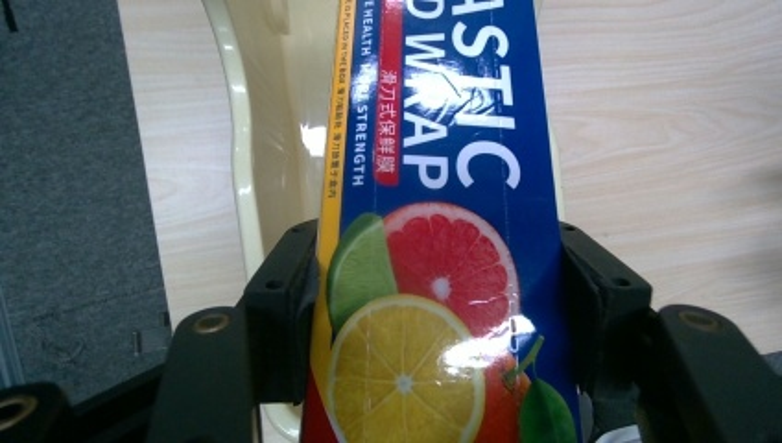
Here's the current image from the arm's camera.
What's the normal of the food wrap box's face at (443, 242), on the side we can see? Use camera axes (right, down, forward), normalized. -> (0.03, -0.32, -0.95)
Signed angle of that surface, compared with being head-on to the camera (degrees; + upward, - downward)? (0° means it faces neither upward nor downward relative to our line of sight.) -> 16
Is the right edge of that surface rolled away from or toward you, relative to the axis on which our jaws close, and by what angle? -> 2° away
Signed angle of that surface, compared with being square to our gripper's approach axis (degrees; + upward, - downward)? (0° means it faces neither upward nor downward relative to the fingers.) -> 36
